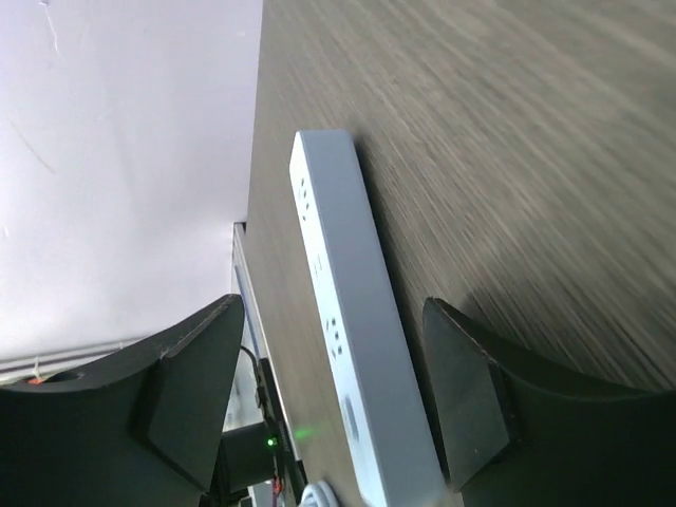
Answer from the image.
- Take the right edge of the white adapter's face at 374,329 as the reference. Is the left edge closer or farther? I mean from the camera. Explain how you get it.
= Normal (right, down, forward): [0.12, -0.25, -0.96]
Result: Closer.
